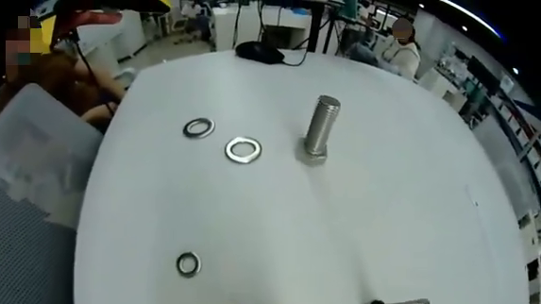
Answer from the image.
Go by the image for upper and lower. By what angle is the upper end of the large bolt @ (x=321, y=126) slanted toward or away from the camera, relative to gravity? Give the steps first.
Ends: upper (x=329, y=96); lower (x=311, y=157)
Axis, lower to upper (right, down, forward): (0.08, -0.73, -0.68)
Up: (0.10, -0.70, -0.70)
Result: 1 deg away.
